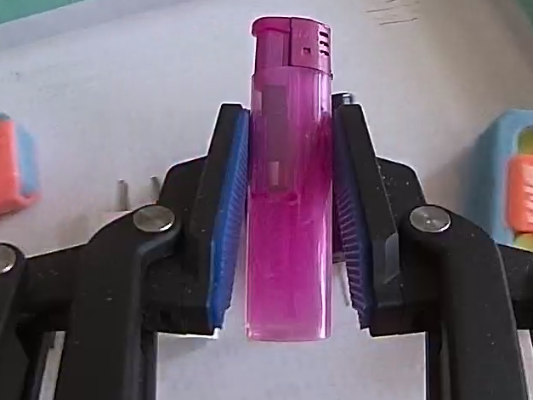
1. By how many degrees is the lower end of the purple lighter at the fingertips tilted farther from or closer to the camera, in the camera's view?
3° closer to the camera.
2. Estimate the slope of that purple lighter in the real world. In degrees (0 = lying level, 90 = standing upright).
17°.
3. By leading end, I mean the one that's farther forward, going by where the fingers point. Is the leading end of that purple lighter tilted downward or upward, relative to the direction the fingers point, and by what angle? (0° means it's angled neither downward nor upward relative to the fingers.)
51° upward.
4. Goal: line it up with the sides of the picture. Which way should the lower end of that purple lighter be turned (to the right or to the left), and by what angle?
Turn it 1° to the left.
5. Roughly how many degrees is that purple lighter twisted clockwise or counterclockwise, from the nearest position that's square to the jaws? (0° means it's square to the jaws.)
1° counterclockwise.
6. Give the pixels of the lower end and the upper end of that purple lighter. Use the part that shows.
column 290, row 341 and column 286, row 17
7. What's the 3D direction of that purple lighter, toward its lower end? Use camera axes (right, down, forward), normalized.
x=0.00, y=1.00, z=-0.02
